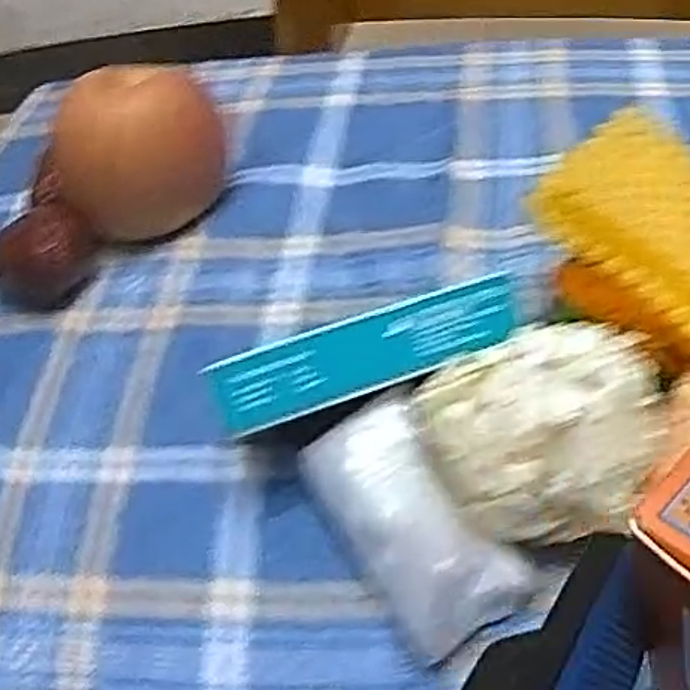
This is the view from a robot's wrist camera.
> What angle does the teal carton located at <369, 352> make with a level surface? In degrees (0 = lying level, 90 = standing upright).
3 degrees.
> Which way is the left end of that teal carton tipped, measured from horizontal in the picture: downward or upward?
Down.
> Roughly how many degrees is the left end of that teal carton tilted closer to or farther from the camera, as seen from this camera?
3 degrees closer.
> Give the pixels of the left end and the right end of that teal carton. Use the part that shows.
<216, 413> and <525, 294>
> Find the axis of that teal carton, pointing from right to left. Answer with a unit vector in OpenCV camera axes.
(-0.94, 0.34, -0.03)
